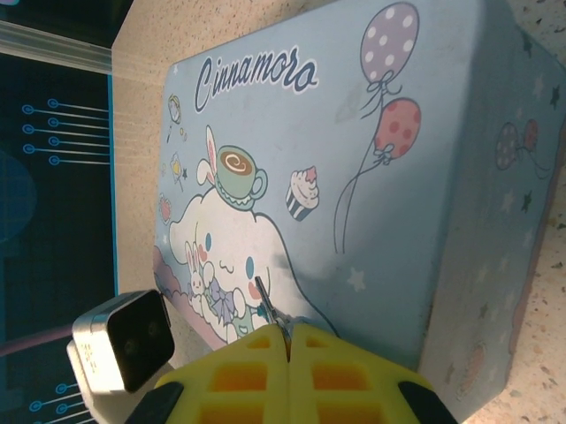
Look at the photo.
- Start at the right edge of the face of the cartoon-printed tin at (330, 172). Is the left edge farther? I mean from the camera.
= Yes.
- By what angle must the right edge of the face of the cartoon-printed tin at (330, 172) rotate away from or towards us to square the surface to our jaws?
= Turn it away from us by 51 degrees.
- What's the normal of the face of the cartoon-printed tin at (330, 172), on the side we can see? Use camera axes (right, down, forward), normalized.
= (-0.79, 0.00, -0.62)
